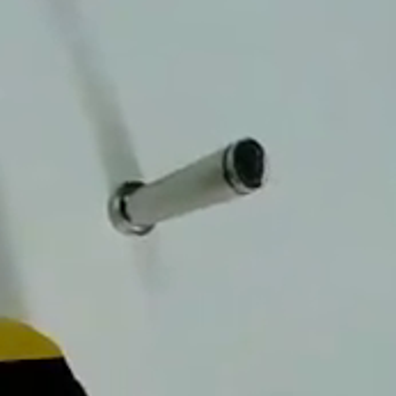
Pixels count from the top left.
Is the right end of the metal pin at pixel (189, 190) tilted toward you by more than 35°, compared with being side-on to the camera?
Yes.

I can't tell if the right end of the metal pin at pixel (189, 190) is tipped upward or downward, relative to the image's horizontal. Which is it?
Up.

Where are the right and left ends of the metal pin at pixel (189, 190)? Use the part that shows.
(266, 157) and (111, 218)

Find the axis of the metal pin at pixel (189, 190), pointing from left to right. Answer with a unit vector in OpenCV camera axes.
(0.56, -0.17, -0.81)

